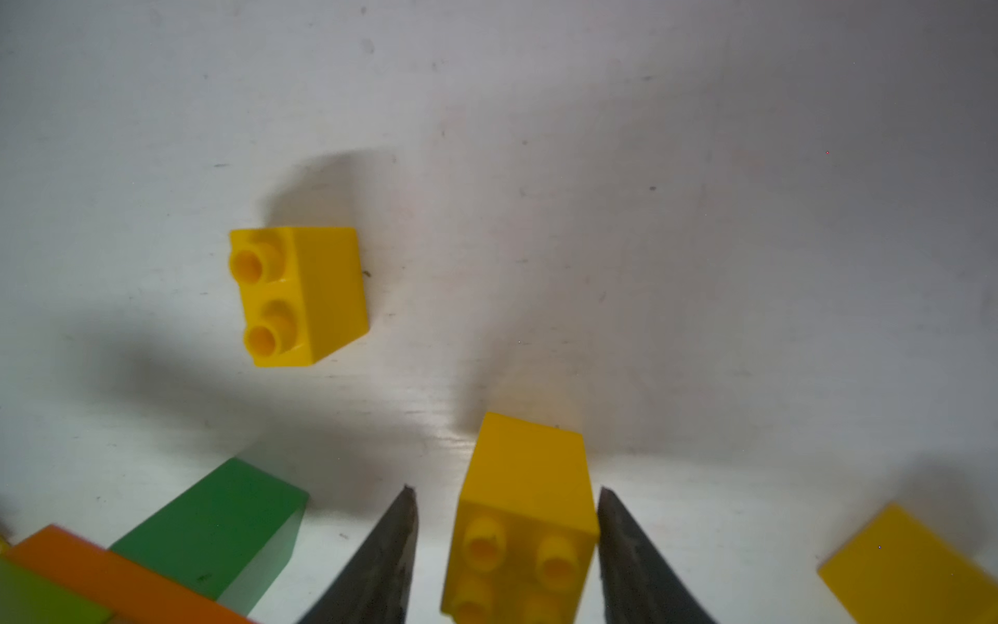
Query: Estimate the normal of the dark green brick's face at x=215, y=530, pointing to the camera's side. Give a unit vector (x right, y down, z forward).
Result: (0.33, -0.86, -0.38)
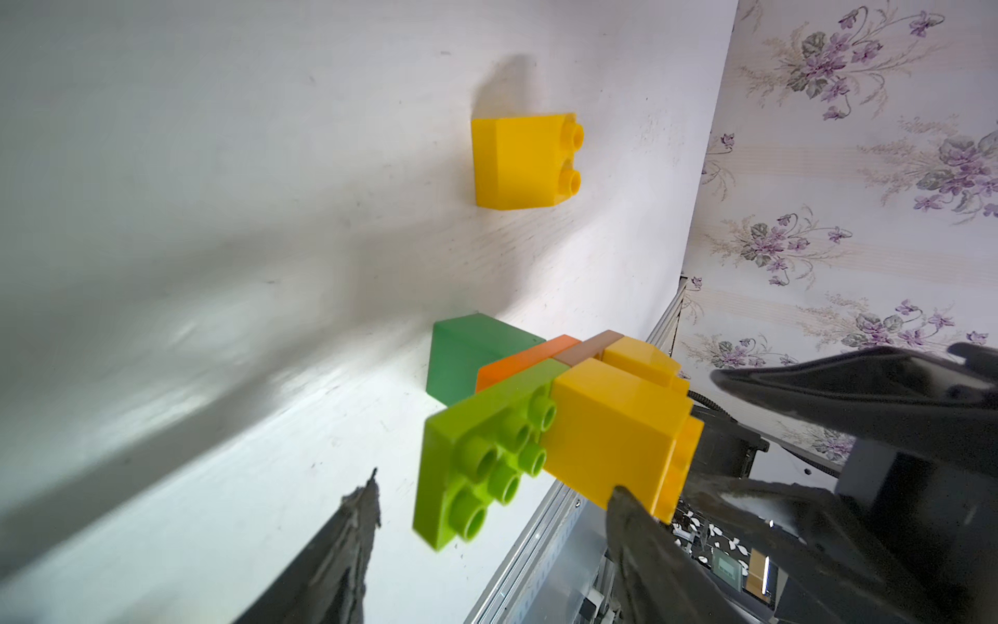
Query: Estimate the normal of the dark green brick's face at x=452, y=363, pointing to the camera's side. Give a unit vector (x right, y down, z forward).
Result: (-0.46, 0.16, -0.87)
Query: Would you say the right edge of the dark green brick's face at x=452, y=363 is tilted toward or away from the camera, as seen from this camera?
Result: Toward the camera
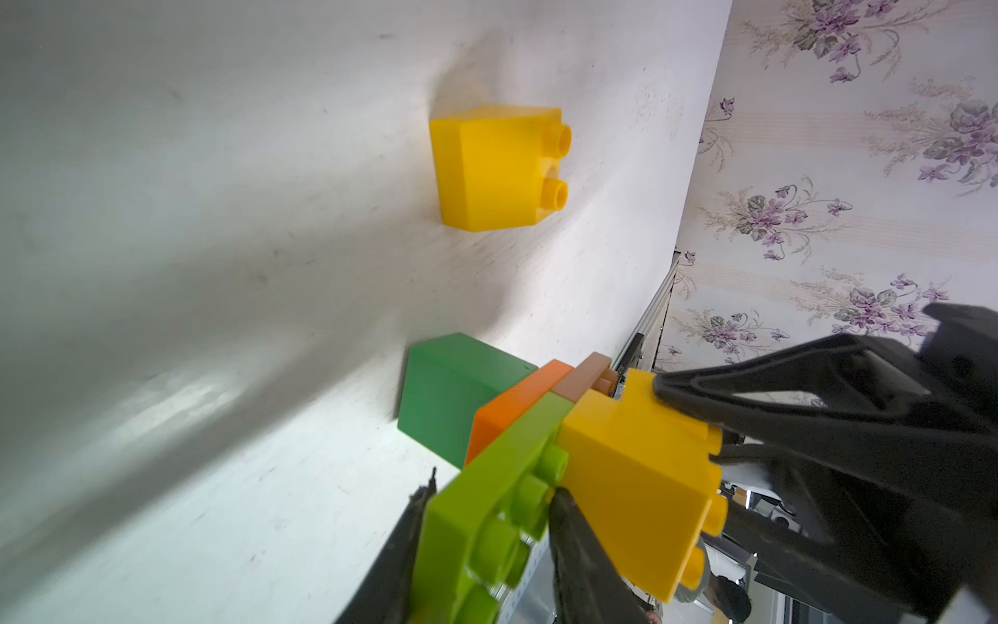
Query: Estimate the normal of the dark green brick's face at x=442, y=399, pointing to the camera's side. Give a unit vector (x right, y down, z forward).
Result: (-0.26, 0.16, -0.95)
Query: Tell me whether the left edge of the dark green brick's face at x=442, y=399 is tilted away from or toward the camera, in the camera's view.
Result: Away from the camera
